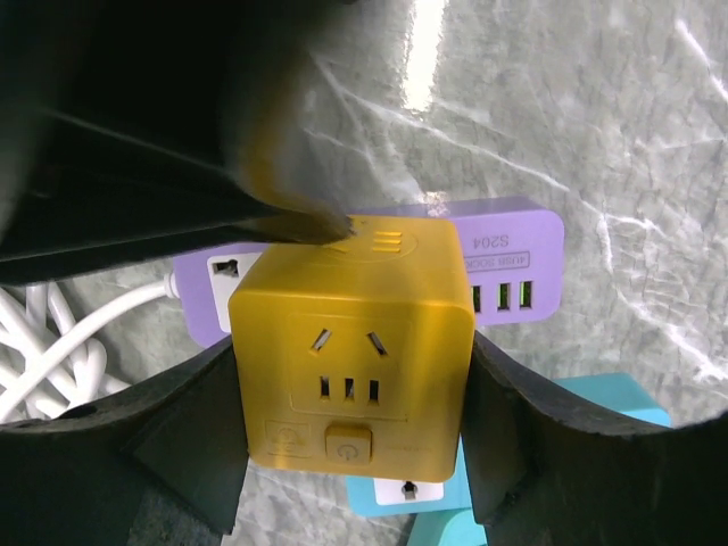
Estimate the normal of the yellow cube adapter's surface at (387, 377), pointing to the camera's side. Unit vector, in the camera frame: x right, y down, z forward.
x=-0.10, y=0.40, z=-0.91
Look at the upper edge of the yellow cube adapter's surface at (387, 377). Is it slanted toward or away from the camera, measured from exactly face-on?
Toward.
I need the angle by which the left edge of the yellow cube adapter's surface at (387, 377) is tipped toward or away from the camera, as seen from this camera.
4° away.
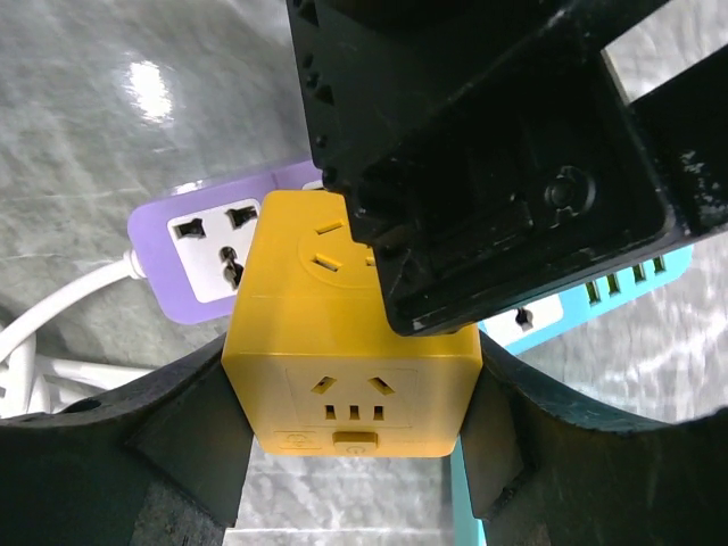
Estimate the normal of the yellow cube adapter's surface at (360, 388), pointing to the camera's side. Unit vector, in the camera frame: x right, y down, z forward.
x=-0.04, y=0.61, z=-0.79
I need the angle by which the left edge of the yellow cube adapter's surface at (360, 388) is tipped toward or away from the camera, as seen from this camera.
4° away.
